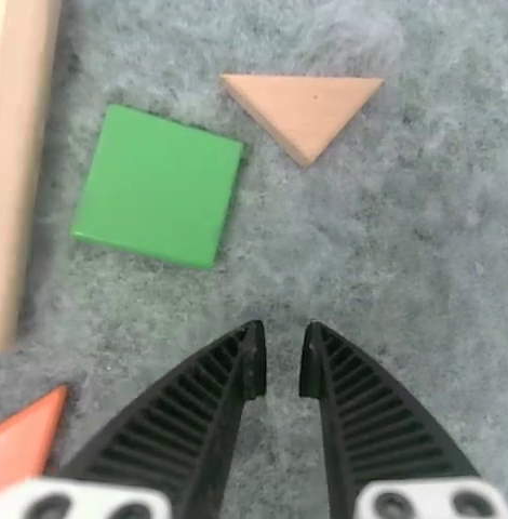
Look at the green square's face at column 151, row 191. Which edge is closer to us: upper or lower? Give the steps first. Normal (right, down, forward): x=0.16, y=-0.09, z=-0.98
Result: lower
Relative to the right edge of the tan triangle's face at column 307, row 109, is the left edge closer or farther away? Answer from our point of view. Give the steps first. Normal (right, down, forward): x=0.15, y=-0.07, z=-0.99
Result: closer
